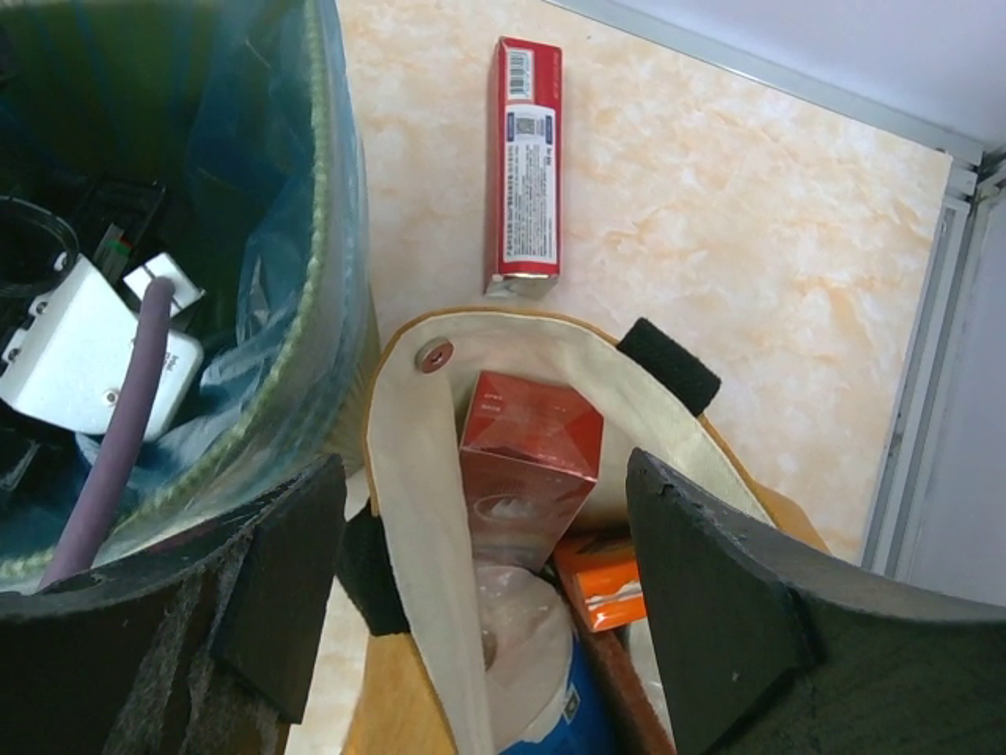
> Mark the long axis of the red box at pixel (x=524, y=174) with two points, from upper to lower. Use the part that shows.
(x=525, y=38) and (x=523, y=295)
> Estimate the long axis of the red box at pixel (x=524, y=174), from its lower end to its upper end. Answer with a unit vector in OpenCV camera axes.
[0.01, -0.97, 0.23]
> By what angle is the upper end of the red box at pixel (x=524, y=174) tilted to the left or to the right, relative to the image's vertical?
0°
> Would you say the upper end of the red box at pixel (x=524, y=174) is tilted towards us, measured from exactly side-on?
no
